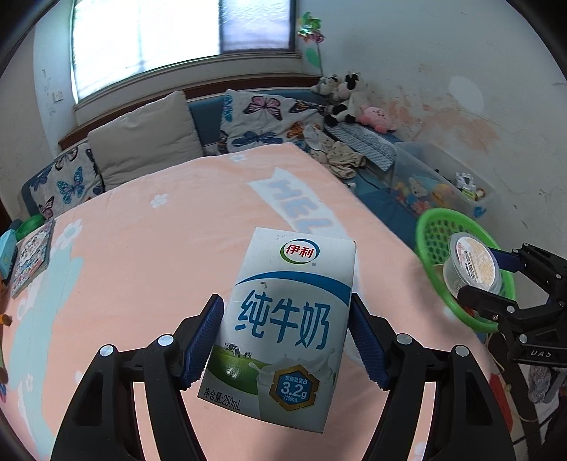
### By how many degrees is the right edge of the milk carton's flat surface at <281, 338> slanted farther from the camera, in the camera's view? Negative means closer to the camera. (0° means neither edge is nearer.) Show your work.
Normal (right, down, forward): [-0.08, -0.60, -0.80]
Result: -5

